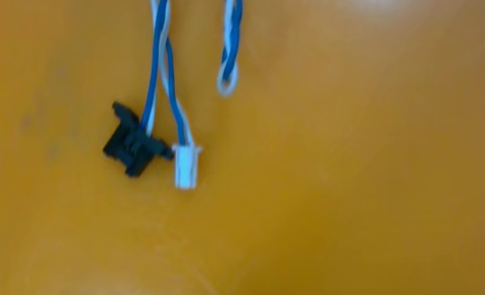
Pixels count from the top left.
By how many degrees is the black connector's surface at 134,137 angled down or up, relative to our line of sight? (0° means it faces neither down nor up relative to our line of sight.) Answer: 2° up
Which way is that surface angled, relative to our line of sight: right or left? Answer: left
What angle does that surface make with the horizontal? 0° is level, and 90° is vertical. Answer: 6°
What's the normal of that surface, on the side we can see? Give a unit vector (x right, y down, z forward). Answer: [-0.13, -0.03, -0.99]
